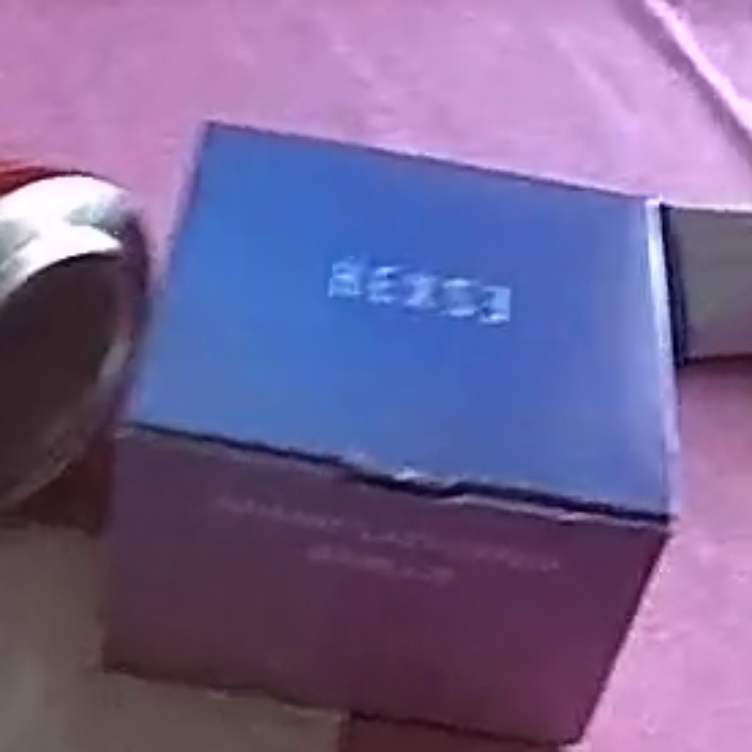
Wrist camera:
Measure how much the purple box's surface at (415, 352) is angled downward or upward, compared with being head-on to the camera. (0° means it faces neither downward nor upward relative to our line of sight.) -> 48 deg upward
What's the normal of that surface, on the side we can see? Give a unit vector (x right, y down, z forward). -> [0.16, -0.72, -0.68]
